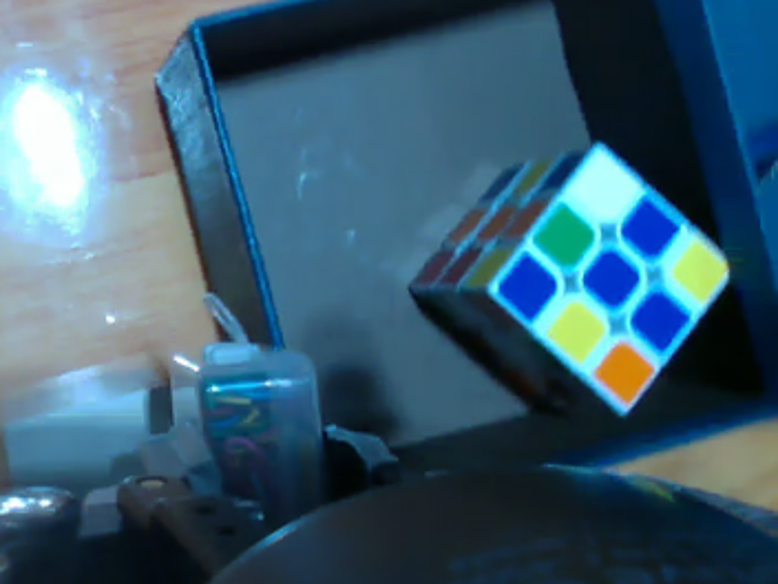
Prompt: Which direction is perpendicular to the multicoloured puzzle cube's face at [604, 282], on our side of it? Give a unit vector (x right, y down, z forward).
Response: (0.35, 0.01, -0.94)

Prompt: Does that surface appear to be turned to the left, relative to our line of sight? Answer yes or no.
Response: no

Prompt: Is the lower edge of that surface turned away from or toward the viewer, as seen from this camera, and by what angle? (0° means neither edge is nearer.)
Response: 0 deg

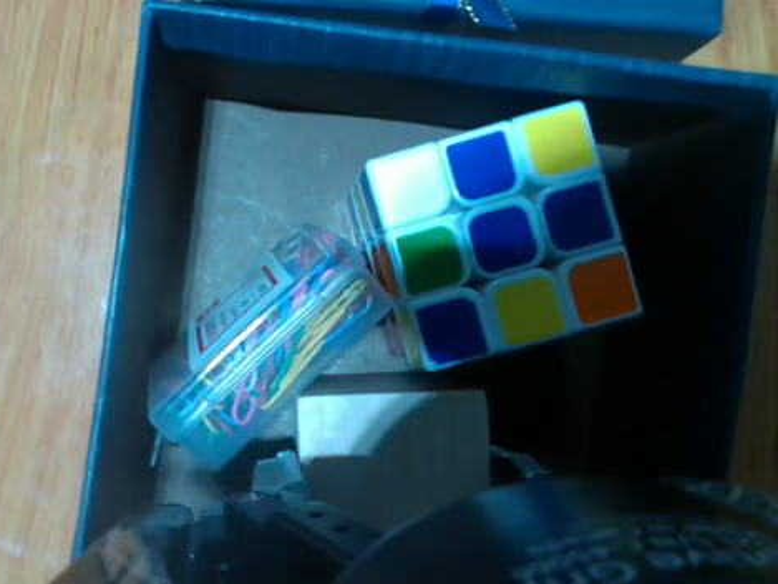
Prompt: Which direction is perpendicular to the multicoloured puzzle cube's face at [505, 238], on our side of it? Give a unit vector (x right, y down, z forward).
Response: (0.12, -0.03, -0.99)

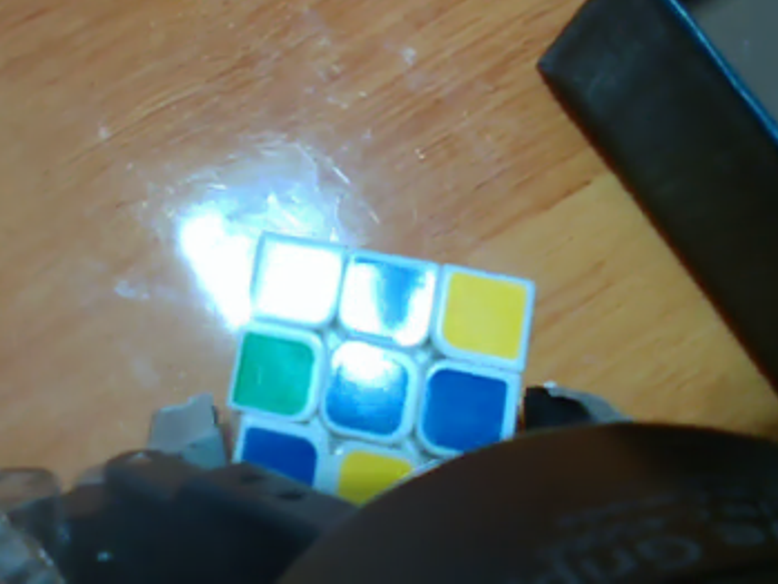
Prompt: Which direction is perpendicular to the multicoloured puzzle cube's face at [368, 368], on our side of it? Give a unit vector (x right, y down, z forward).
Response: (0.07, -0.09, -0.99)

